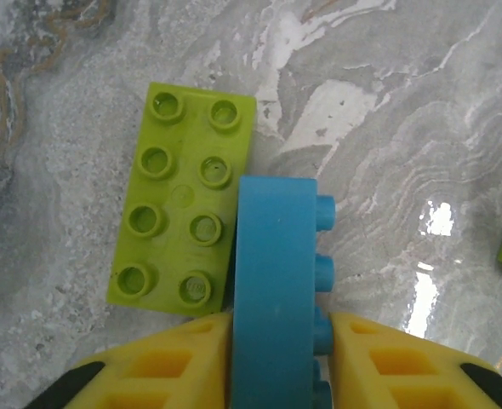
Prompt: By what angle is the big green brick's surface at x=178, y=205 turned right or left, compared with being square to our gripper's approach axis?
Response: Right by 2 degrees

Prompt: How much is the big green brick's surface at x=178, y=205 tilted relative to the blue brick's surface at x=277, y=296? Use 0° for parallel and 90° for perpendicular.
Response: 2 degrees

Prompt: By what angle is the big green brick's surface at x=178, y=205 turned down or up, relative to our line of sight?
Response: Up by 5 degrees

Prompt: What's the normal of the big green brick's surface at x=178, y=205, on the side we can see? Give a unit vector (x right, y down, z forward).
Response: [-0.06, -0.09, -0.99]

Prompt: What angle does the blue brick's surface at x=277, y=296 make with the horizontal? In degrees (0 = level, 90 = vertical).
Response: 0 degrees

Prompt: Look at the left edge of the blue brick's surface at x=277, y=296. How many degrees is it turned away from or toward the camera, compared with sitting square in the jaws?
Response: Toward the camera by 3 degrees

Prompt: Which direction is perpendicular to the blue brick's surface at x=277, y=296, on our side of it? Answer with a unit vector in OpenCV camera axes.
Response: [-0.04, -0.11, -0.99]

